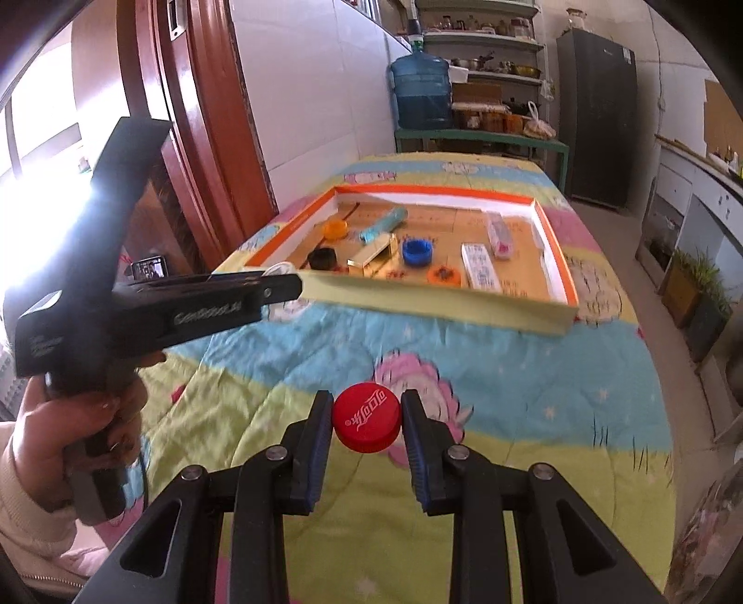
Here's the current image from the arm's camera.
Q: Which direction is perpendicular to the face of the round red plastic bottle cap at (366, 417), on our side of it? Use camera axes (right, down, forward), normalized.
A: (0.02, -0.72, -0.69)
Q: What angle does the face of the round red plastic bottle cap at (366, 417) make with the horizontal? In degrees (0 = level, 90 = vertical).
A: 8 degrees
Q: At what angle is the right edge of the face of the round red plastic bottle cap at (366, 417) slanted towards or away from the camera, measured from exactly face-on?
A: 0 degrees
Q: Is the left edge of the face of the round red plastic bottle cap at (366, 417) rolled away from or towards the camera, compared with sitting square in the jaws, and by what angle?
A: 0 degrees
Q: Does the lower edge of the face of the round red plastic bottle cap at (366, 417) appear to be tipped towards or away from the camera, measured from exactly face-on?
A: Towards
